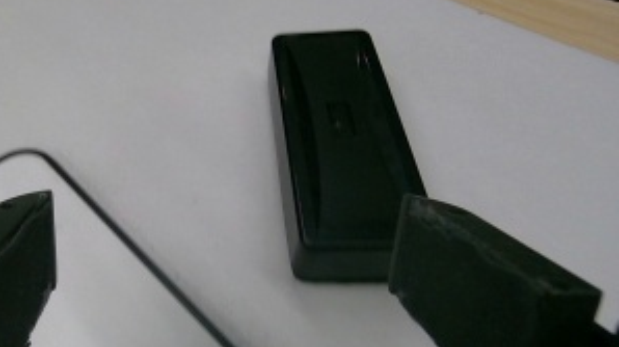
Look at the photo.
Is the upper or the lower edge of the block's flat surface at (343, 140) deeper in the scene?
upper
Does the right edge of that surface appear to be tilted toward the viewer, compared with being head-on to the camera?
no
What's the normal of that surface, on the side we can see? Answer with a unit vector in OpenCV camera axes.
x=0.12, y=-0.60, z=-0.79
